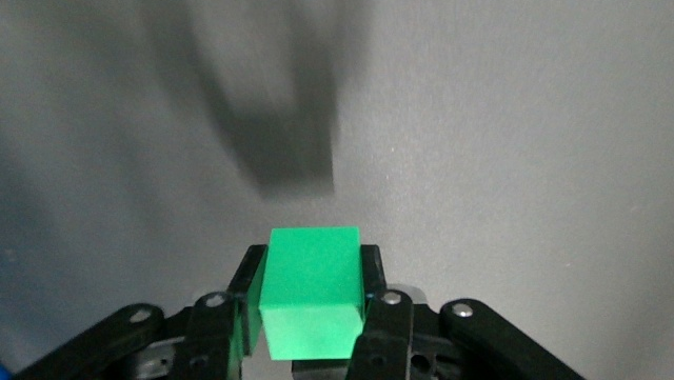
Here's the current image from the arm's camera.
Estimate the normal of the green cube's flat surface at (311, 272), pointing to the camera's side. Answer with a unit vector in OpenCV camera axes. [0.00, -0.74, -0.67]
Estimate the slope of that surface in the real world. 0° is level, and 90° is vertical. 87°
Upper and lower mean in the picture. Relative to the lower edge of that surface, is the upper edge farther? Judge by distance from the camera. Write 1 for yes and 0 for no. 1
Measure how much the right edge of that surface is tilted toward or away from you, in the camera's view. toward me by 3°
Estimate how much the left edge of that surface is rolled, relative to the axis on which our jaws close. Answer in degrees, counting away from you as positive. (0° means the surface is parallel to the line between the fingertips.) -1
